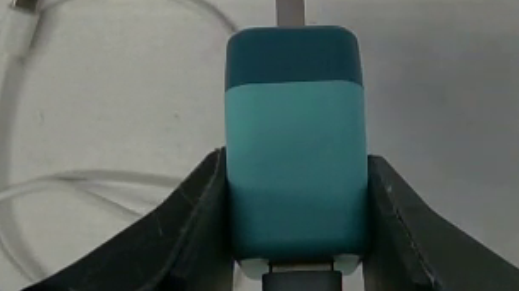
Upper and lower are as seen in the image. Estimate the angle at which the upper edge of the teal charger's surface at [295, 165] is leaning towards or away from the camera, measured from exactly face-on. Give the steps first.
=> Normal (right, down, forward): (-0.07, -0.09, -0.99)
Result: 4° away
